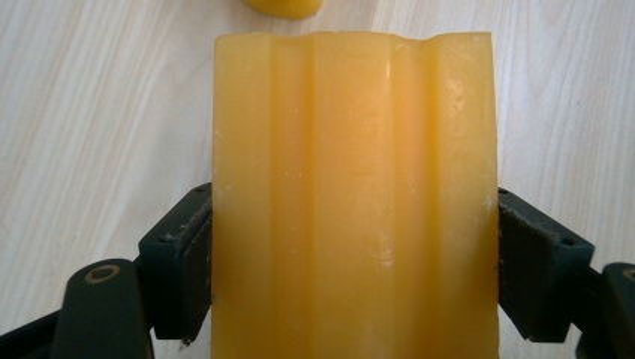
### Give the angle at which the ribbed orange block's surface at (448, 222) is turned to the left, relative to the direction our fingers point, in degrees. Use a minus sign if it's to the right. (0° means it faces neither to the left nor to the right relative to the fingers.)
1

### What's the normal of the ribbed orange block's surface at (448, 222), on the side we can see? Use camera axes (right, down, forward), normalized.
(-0.01, -0.05, -1.00)

